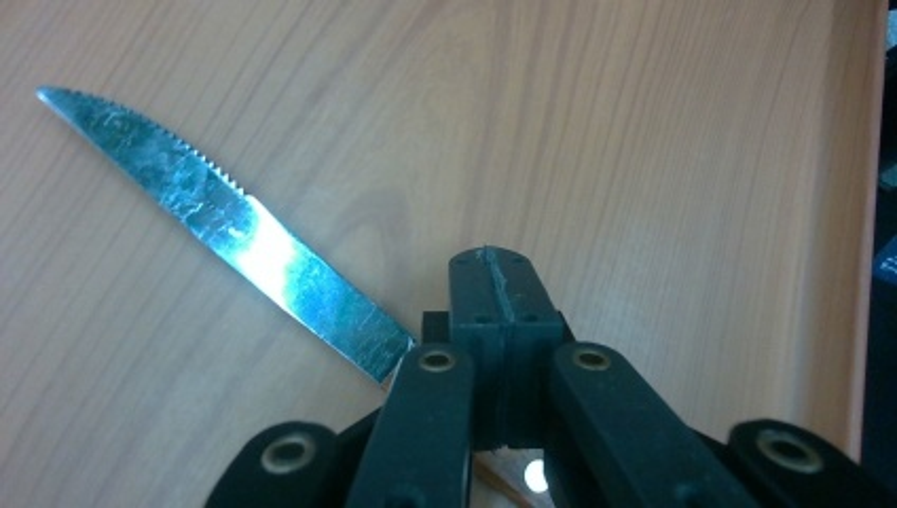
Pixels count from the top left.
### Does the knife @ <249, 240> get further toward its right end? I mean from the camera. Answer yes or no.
no

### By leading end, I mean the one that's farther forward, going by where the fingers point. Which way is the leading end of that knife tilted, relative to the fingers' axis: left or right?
left

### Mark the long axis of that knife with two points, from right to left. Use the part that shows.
<395, 365> and <55, 75>

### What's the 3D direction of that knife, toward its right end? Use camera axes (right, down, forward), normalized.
(0.77, 0.63, -0.08)

